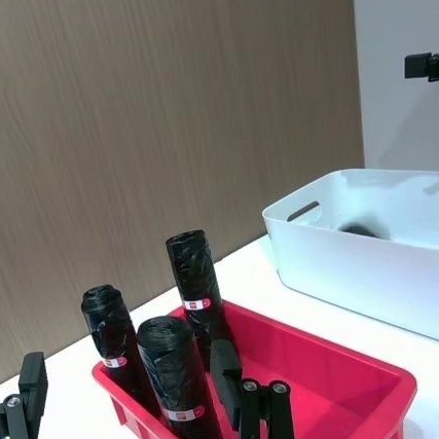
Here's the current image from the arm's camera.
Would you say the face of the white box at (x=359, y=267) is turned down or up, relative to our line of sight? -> Down.
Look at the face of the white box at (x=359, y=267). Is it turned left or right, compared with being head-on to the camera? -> Left.
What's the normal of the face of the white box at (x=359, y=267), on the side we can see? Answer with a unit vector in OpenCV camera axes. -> (-0.71, 0.46, -0.54)
